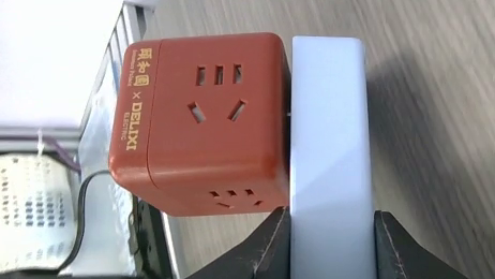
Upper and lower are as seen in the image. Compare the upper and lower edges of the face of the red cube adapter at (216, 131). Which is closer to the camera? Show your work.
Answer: Normal (right, down, forward): [-0.22, -0.39, -0.89]
Result: Lower
